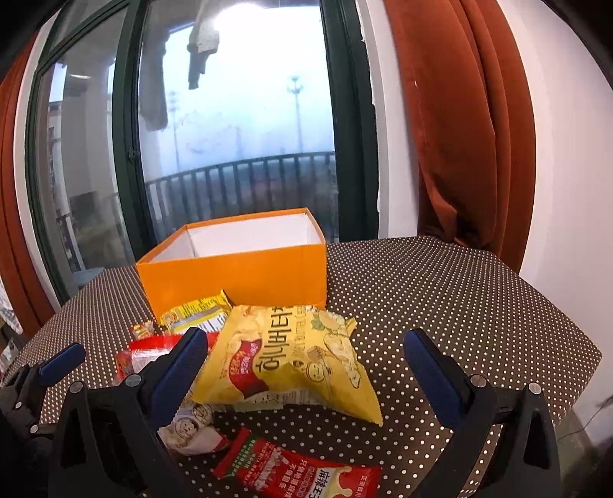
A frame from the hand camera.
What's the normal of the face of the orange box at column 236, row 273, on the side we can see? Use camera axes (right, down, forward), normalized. [0.11, 0.40, -0.91]
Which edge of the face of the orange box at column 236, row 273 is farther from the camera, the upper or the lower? lower
